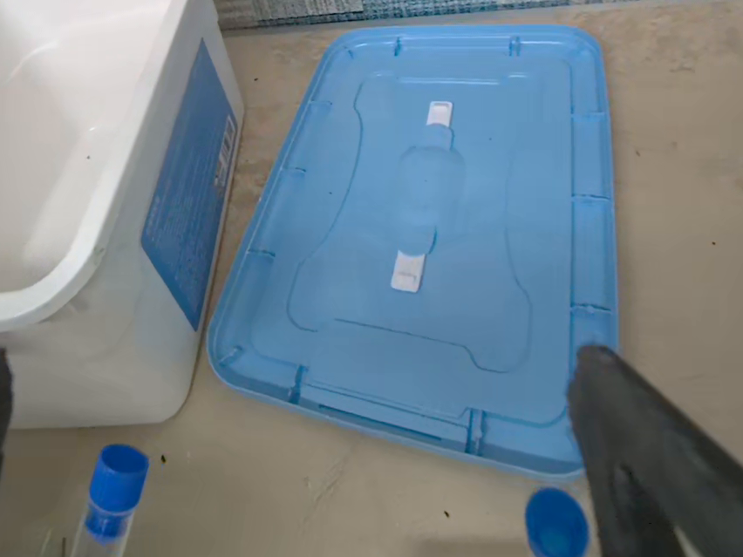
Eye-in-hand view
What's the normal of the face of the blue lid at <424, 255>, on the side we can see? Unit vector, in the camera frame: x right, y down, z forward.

[-0.19, -0.51, -0.84]

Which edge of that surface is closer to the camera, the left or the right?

right

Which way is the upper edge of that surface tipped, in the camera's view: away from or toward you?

away

